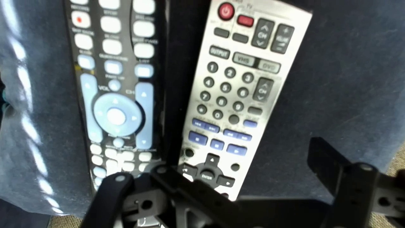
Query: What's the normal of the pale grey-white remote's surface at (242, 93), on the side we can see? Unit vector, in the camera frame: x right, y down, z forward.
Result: [-0.05, 0.43, -0.90]
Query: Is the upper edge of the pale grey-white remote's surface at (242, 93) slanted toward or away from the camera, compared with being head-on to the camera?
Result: Toward the camera
